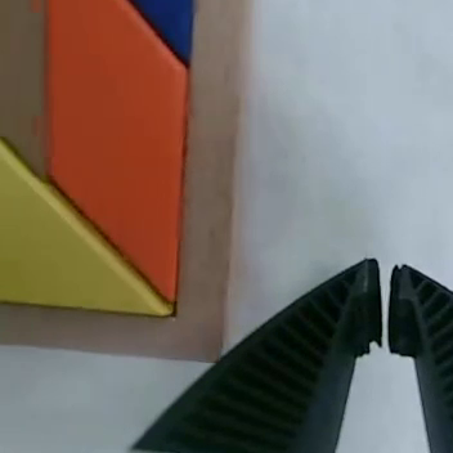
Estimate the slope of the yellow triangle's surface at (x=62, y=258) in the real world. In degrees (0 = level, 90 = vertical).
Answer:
2 degrees.
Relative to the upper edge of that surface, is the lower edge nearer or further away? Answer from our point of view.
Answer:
Further away.
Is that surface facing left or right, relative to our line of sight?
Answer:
Left.
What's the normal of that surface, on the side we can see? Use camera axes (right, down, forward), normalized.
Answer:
(-0.25, 0.26, -0.93)
